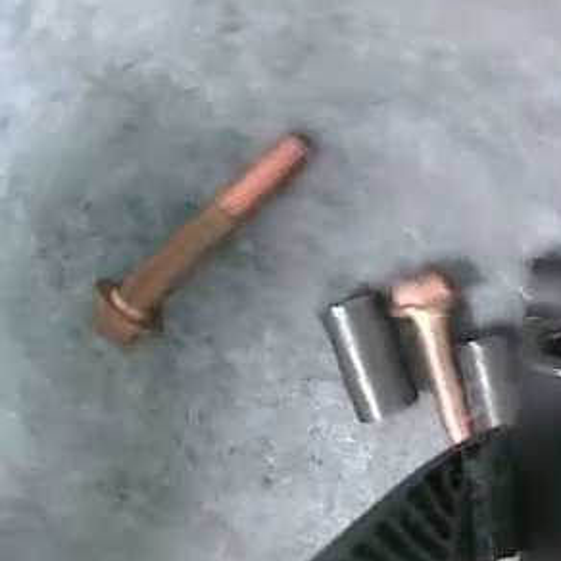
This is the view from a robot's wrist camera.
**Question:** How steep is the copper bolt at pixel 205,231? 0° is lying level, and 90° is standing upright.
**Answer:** 4 degrees.

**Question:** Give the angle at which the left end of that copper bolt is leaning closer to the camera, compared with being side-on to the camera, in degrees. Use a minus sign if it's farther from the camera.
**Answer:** -18

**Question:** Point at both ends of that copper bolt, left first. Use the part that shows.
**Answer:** 99,334 and 303,136

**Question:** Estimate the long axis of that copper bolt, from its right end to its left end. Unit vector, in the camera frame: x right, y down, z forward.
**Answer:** [-0.66, 0.69, 0.30]

